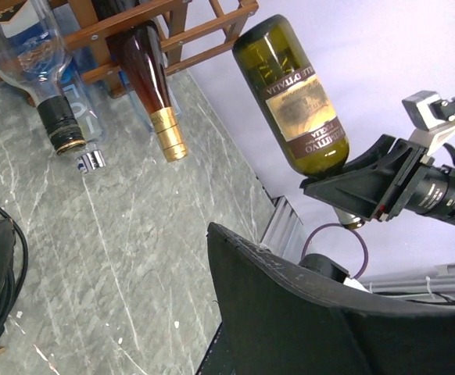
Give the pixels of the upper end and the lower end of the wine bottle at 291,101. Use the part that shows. 253,27 and 329,175
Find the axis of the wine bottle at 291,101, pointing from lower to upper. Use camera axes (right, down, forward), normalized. x=-0.45, y=-0.87, z=-0.19
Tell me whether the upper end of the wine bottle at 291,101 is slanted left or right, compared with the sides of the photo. Left
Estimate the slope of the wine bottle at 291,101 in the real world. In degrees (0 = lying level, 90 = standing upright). 1°
